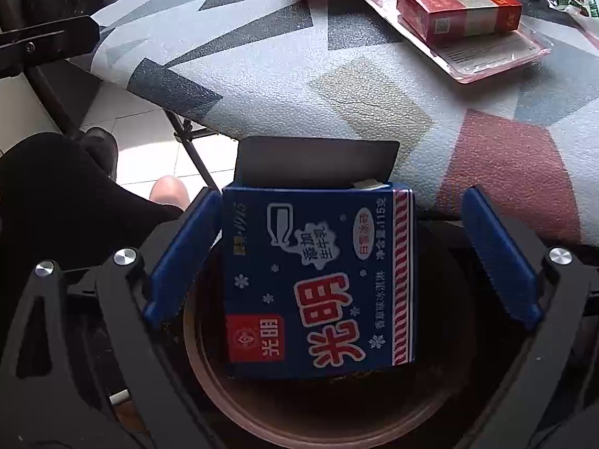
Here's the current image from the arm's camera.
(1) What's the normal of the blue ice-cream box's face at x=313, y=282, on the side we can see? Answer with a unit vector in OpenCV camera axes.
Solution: [0.06, 0.09, -0.99]
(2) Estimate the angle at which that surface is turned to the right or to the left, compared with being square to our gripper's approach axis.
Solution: to the right by 13 degrees
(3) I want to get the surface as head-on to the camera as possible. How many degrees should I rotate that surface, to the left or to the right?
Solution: turn it to the left by 6 degrees
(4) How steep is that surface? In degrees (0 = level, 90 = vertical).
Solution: 34 degrees
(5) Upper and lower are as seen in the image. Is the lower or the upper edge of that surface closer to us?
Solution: the upper edge
